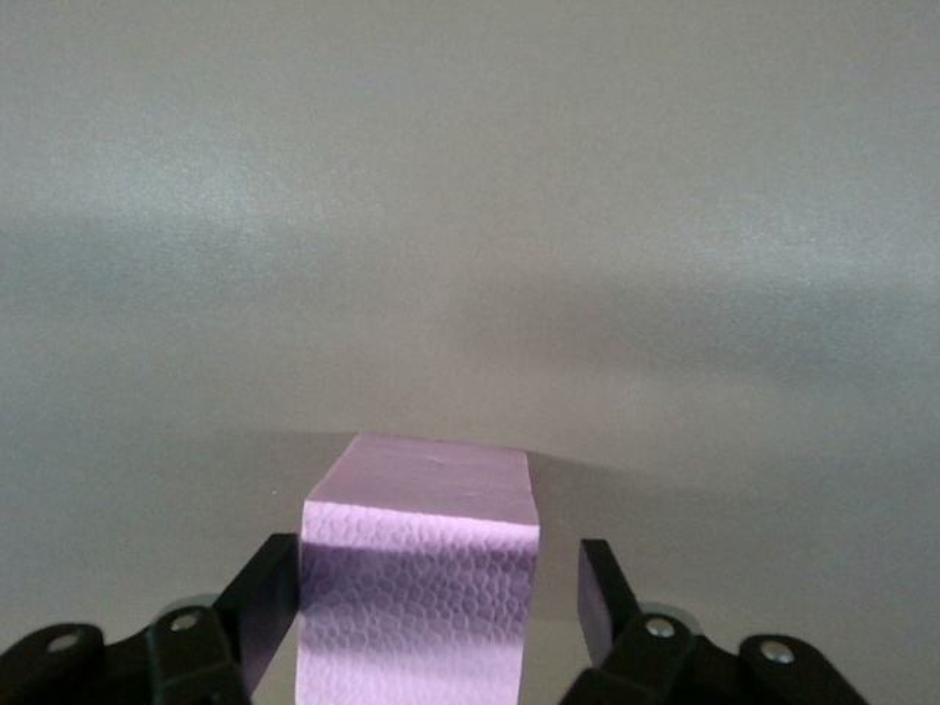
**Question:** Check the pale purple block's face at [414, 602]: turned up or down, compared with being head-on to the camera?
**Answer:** Down.

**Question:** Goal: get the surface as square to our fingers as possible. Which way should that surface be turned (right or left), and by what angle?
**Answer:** Turn it right by 2 deg.

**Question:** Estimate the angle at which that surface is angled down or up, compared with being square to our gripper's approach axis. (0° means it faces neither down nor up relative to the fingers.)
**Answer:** Down by 3 deg.

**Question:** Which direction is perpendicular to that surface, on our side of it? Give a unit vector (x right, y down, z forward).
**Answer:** x=-0.04, y=0.13, z=-0.99

